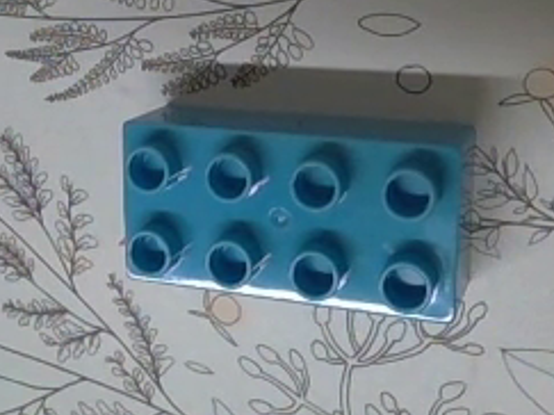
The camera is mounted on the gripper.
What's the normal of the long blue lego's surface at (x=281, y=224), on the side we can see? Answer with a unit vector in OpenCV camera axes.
x=-0.32, y=0.27, z=-0.91
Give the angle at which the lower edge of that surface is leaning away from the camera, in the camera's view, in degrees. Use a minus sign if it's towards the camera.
17
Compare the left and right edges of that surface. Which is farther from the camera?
The left edge
